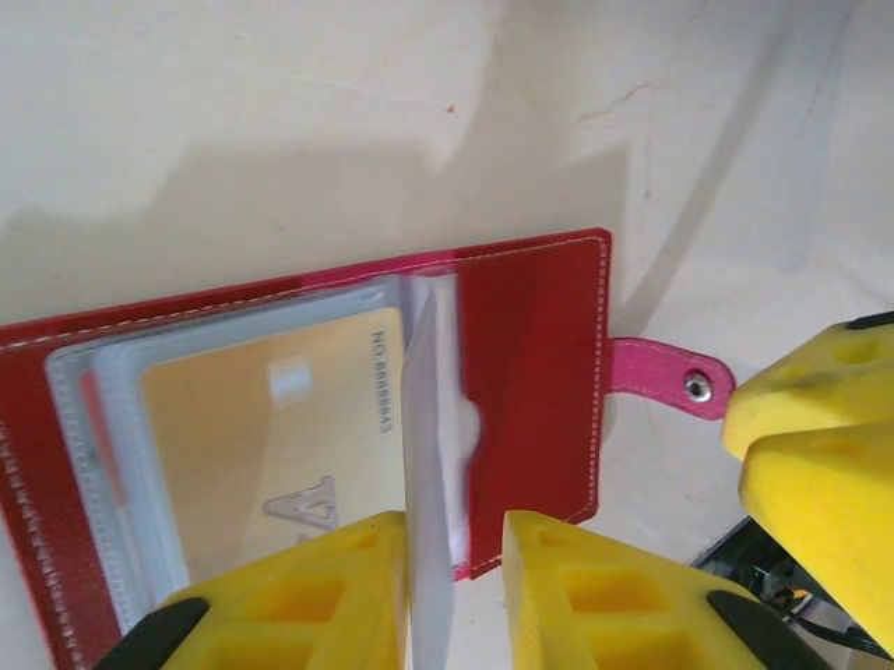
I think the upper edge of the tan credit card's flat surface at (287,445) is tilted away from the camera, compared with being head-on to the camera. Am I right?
no
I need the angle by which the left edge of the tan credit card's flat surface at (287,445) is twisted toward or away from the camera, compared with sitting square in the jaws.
toward the camera by 37 degrees
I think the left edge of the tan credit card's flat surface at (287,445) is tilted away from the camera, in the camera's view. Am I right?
no
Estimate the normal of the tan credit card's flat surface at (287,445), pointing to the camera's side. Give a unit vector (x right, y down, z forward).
[0.59, 0.23, -0.77]
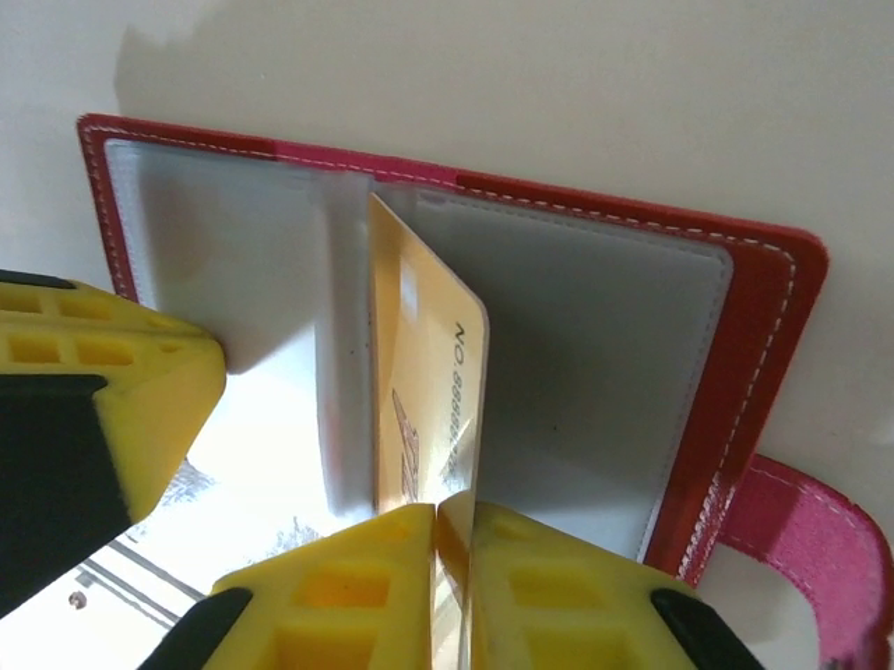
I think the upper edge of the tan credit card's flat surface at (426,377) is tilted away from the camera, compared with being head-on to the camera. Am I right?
no
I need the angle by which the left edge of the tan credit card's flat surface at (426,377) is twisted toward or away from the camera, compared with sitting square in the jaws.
away from the camera by 68 degrees
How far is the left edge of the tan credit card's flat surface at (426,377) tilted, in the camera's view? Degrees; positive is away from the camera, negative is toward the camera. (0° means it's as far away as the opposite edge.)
71
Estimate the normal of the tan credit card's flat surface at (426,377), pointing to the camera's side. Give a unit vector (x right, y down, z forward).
[-0.93, 0.09, -0.36]
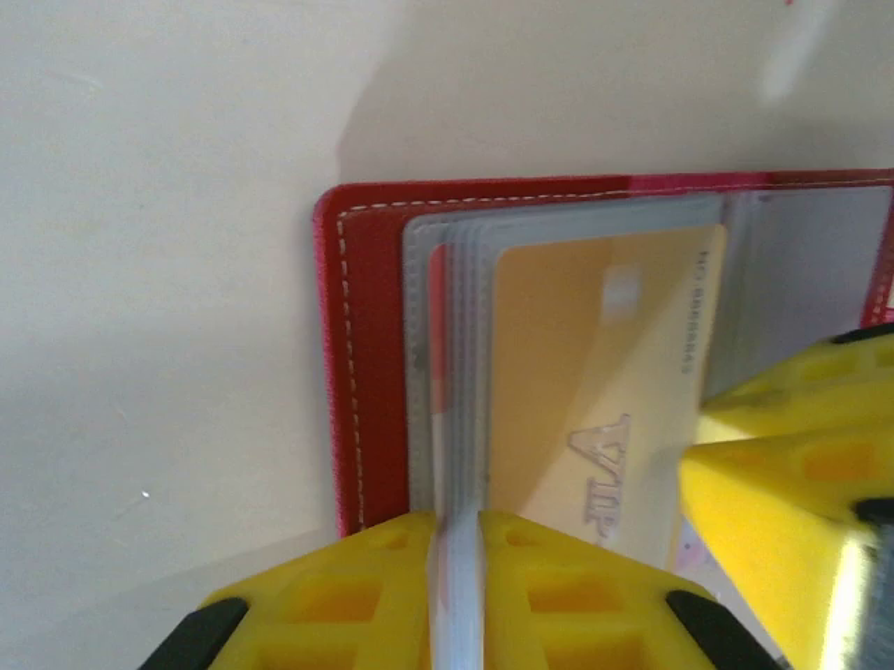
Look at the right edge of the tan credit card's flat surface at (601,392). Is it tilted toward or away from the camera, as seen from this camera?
away from the camera
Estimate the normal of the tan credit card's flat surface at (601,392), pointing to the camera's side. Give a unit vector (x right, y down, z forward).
[0.48, 0.29, -0.83]
